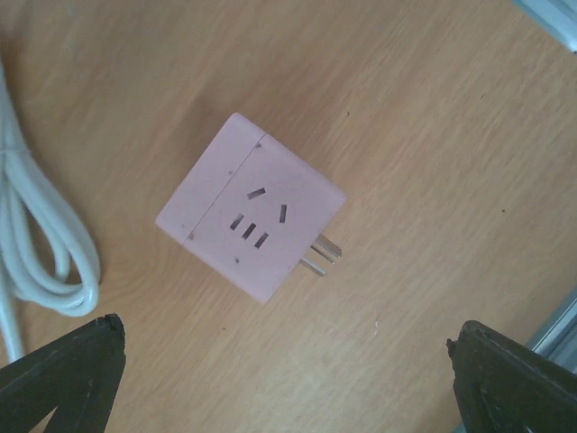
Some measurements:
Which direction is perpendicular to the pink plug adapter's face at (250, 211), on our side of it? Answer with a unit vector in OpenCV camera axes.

(0.00, 0.06, -1.00)

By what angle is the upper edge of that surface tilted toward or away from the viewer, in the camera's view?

2 degrees toward the viewer

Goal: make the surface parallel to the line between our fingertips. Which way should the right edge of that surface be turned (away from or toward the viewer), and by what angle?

0 degrees

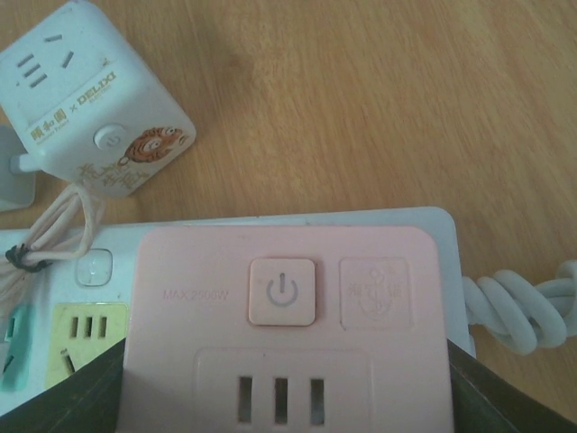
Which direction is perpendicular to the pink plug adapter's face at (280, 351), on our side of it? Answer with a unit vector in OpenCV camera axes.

(0.02, -0.20, -0.98)

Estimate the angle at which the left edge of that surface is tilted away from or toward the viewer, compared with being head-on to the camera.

0 degrees

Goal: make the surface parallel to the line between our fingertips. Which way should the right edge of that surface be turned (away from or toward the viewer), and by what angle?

turn it 1 degree toward the viewer

